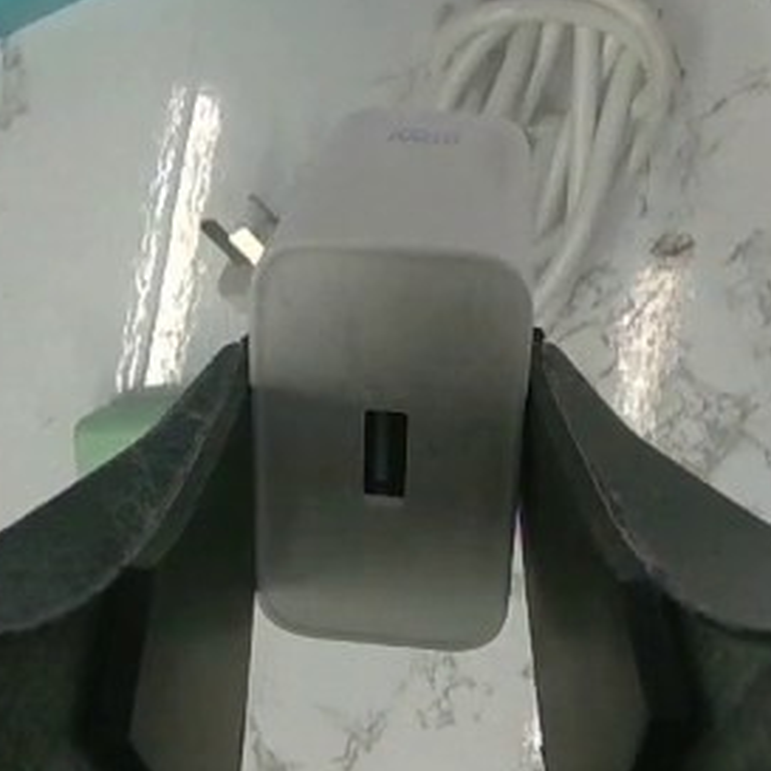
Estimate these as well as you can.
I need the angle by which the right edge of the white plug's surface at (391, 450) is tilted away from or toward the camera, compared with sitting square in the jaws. 6° toward
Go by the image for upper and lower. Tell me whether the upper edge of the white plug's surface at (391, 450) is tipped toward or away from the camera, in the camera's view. toward
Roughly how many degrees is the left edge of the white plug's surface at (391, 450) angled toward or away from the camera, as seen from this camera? 8° away
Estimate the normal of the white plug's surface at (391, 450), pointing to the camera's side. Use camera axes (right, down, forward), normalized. (-0.12, 0.47, -0.88)
